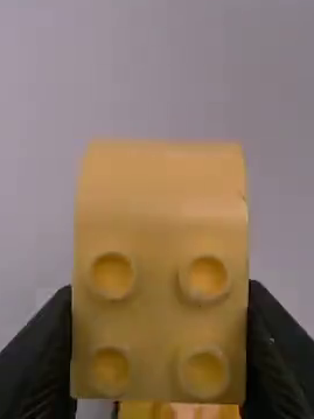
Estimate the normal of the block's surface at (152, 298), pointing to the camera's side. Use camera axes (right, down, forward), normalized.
x=-0.07, y=0.11, z=-0.99

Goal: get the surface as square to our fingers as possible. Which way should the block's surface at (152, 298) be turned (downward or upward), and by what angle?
Turn it 28 deg down

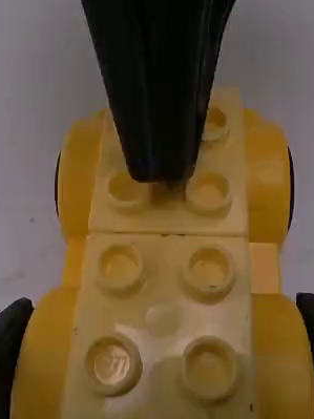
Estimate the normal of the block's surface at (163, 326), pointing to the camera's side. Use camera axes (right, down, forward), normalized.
x=-0.05, y=-0.41, z=-0.91

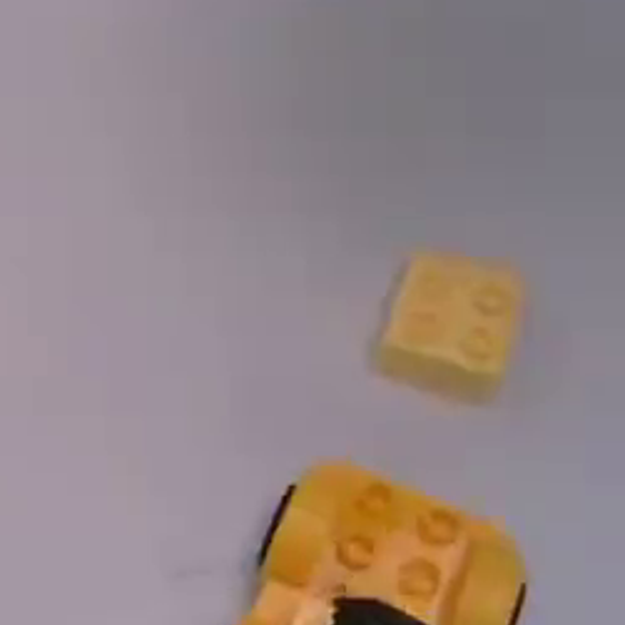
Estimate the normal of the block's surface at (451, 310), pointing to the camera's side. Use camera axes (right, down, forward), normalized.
x=0.03, y=-0.53, z=-0.85

